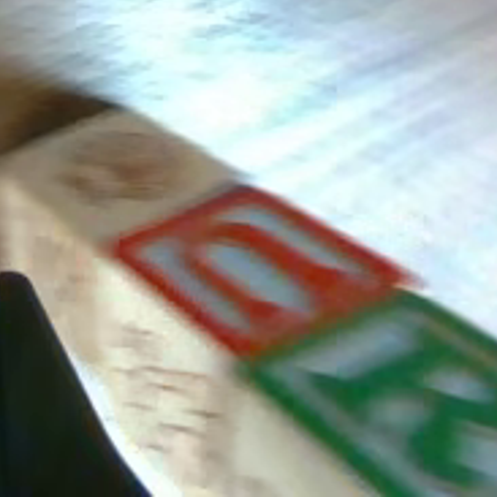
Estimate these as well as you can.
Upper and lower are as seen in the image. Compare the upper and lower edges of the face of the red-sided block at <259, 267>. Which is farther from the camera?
Upper
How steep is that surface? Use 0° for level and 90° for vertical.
89 deg
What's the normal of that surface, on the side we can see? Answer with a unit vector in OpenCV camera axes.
[0.00, -0.80, -0.60]
